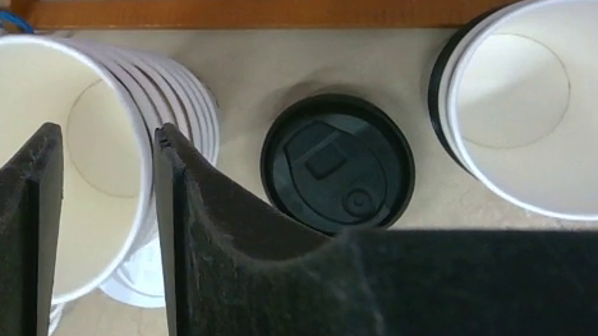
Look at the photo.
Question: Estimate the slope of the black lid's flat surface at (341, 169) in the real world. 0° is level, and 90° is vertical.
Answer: 4°

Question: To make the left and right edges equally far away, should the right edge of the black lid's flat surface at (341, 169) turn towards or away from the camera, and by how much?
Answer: Turn it towards the camera by 4°

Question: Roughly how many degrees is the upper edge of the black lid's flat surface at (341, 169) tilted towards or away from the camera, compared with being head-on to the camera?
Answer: Towards the camera by 8°

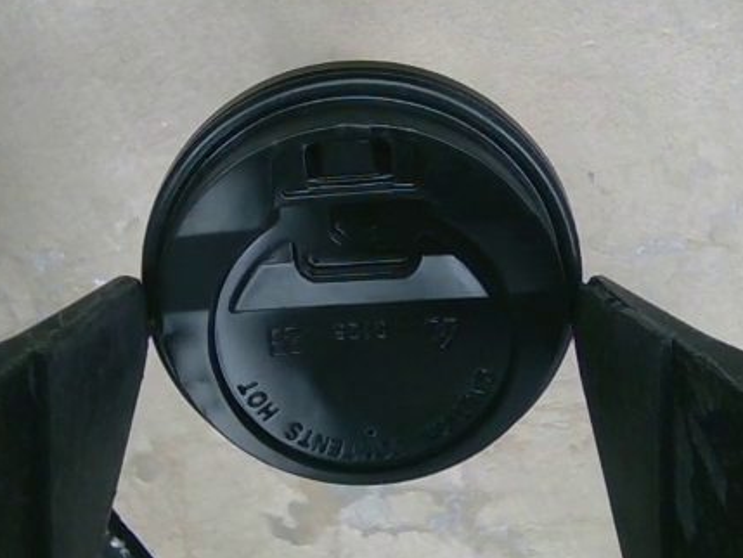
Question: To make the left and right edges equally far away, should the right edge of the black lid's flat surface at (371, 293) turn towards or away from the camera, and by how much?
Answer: 0°

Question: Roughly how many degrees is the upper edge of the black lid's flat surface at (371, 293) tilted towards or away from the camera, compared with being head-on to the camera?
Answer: Towards the camera by 21°

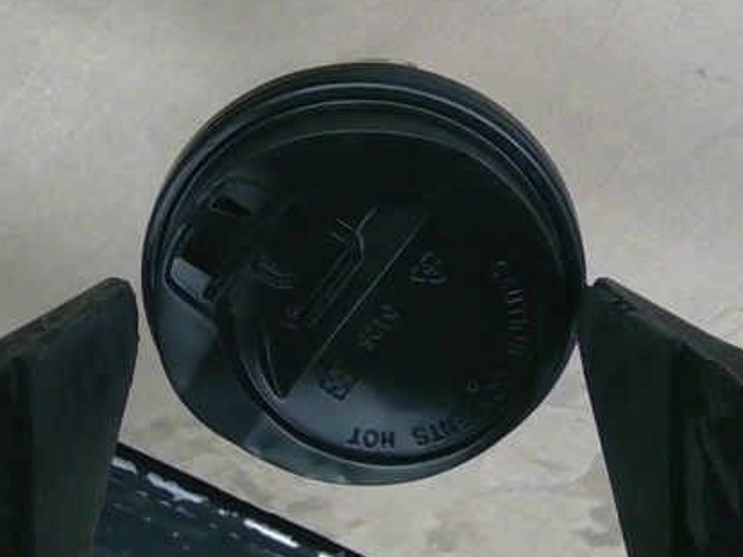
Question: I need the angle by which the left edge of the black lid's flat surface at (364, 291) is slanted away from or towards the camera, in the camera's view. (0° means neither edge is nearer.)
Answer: Away from the camera by 2°

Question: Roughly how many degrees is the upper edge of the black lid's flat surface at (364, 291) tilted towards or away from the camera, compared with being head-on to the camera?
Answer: Towards the camera by 27°

